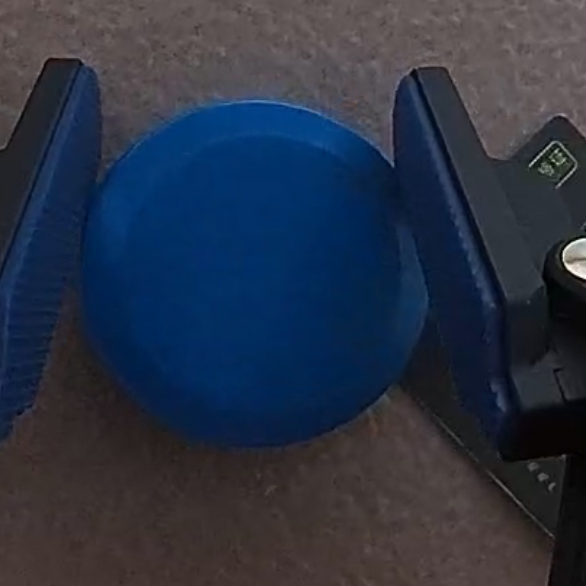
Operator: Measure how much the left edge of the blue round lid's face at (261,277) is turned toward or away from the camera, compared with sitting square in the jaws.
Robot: 5 degrees toward
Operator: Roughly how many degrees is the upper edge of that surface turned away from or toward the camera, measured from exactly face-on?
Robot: 3 degrees toward
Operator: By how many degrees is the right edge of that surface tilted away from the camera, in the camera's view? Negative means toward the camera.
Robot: 7
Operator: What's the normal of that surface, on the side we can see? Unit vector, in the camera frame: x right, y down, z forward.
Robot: [0.15, 0.07, -0.99]
